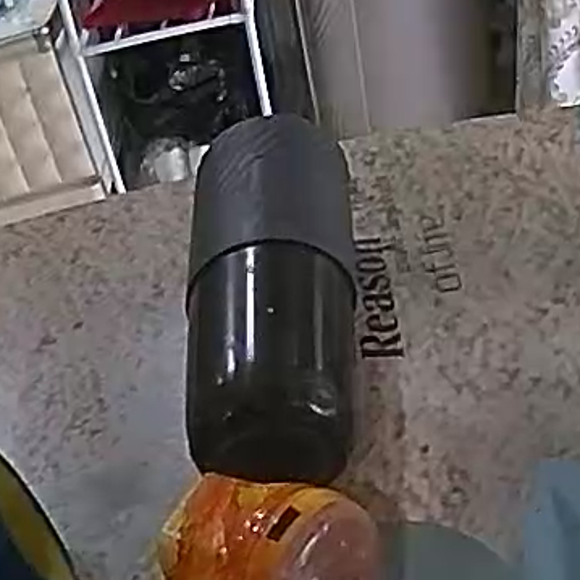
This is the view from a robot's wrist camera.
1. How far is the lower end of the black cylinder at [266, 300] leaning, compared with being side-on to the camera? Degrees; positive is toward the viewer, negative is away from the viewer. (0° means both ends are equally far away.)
42
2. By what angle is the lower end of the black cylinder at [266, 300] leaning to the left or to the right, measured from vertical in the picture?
1° to the right
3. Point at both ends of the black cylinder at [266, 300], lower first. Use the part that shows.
[271, 484] and [266, 117]
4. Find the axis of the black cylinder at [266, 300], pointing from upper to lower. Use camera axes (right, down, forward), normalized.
x=0.03, y=0.76, z=-0.65
